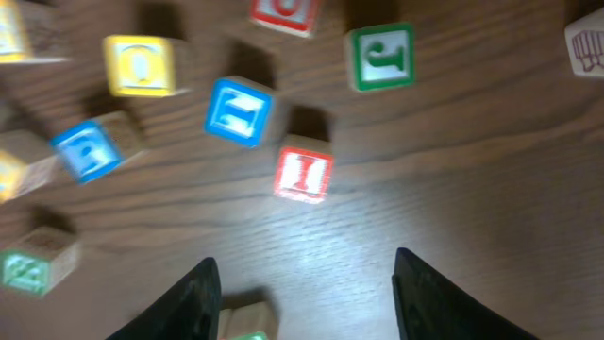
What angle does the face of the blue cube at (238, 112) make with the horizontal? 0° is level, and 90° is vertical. 1°.
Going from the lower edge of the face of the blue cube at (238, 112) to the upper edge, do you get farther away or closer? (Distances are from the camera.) Closer.
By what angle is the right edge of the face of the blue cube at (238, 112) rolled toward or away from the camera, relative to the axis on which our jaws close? Toward the camera by 2°.
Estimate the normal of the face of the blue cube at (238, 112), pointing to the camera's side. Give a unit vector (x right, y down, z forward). (-0.03, 0.32, -0.95)
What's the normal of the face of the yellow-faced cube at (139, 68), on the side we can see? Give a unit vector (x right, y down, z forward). (-0.02, 0.33, -0.94)
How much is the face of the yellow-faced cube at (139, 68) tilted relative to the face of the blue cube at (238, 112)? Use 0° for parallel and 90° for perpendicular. 1°.
